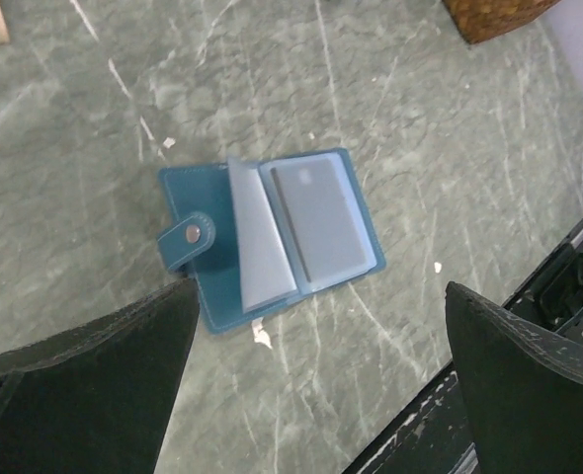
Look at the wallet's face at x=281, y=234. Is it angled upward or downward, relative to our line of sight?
upward
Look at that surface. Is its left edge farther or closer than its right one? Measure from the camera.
closer
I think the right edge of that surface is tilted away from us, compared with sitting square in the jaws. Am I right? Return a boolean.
true
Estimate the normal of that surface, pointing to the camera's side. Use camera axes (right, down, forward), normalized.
(0.49, -0.29, -0.82)
